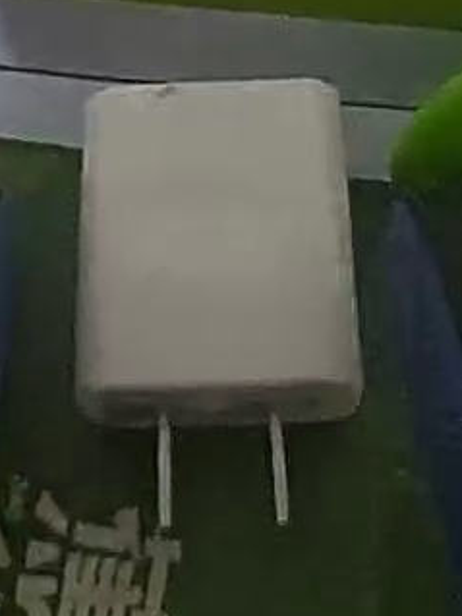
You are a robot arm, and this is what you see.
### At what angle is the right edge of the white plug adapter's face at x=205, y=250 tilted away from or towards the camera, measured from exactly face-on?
Towards by 3°.

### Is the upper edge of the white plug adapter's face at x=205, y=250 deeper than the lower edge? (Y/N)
Y

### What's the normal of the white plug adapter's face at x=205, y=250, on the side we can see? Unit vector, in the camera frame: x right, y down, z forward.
(-0.03, -0.32, -0.95)

